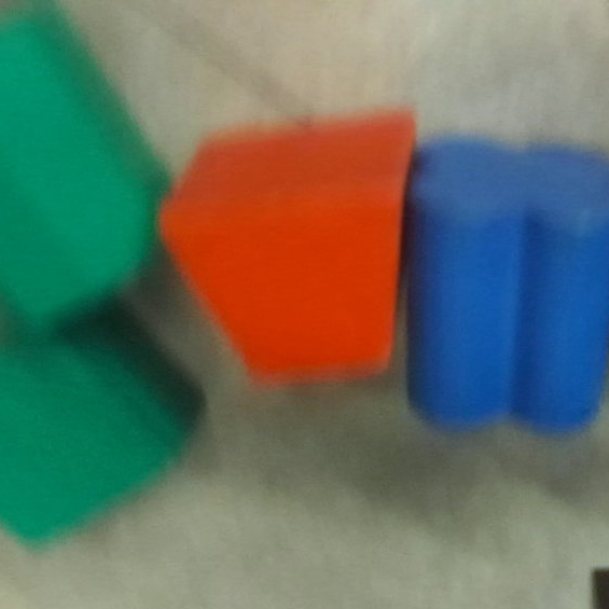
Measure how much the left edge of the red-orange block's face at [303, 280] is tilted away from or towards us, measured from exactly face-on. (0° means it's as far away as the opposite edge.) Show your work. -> Normal (right, down, forward): (-0.12, 0.47, -0.87)
Result: away by 8°
